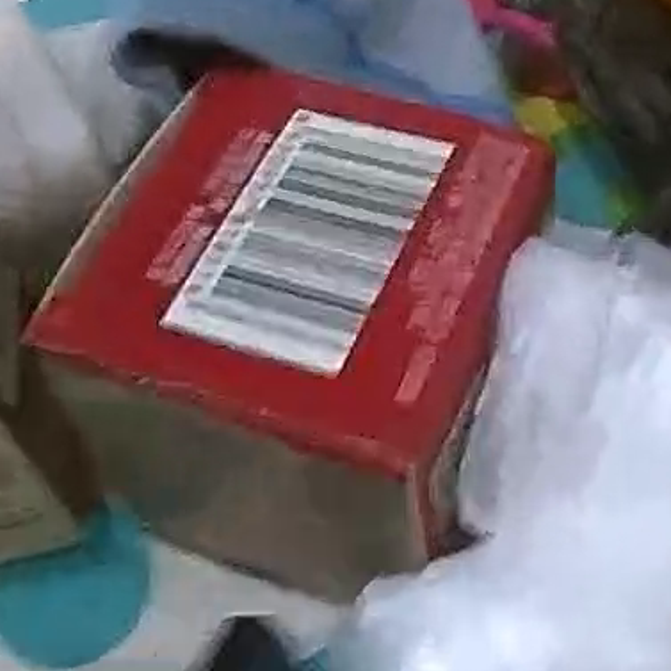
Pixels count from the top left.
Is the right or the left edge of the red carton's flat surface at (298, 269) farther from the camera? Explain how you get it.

Normal (right, down, forward): [-0.12, -0.58, -0.81]
Result: Left

